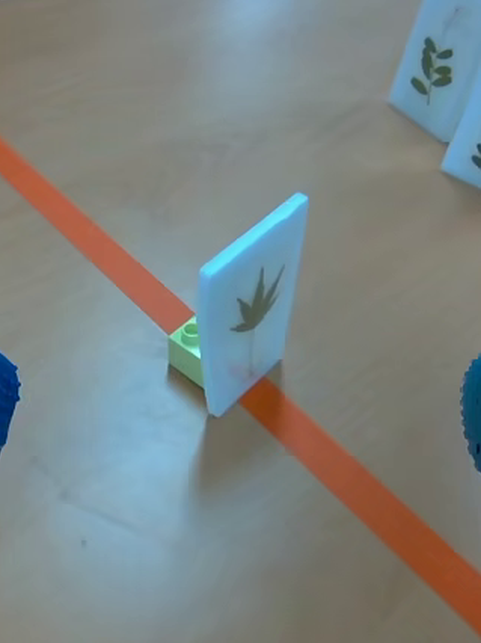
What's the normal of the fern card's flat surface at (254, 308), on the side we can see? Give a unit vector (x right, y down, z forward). x=0.78, y=0.48, z=-0.40
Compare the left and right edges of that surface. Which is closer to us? Left
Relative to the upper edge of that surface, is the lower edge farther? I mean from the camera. Yes
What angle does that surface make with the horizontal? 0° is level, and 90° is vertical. 85 degrees
